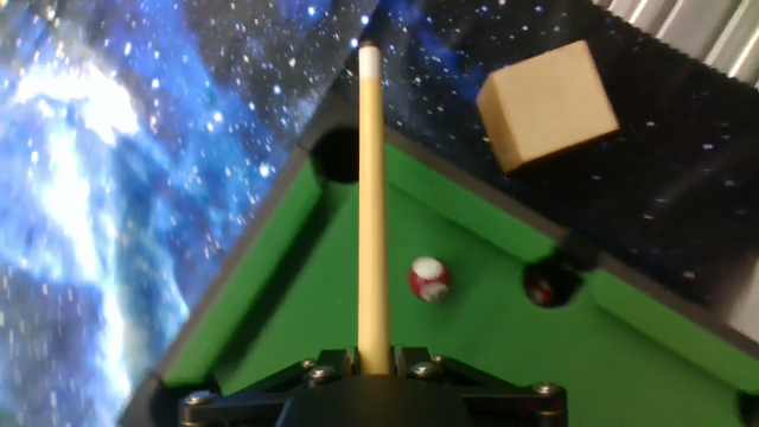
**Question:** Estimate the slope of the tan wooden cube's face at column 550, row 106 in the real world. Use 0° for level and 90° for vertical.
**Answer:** 0 degrees.

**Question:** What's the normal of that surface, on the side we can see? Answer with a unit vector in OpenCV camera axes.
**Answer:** [-0.03, -0.06, -1.00]

